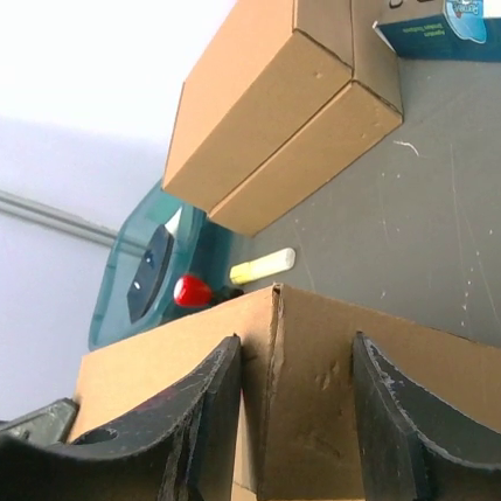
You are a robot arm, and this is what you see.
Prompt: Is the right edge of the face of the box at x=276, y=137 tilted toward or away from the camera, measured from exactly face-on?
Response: toward

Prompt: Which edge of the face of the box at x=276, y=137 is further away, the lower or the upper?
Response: lower

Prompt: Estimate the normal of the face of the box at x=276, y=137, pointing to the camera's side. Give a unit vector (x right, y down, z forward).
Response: (-0.19, 0.80, -0.56)

